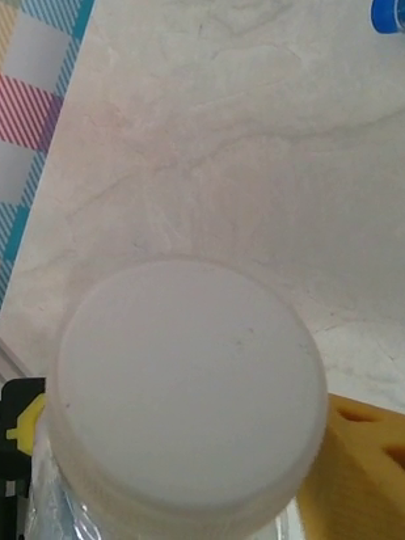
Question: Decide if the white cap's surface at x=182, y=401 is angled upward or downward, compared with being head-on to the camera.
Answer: upward

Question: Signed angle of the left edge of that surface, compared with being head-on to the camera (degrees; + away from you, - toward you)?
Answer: -6

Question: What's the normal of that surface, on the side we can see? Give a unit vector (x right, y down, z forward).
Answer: x=0.13, y=-0.55, z=-0.82

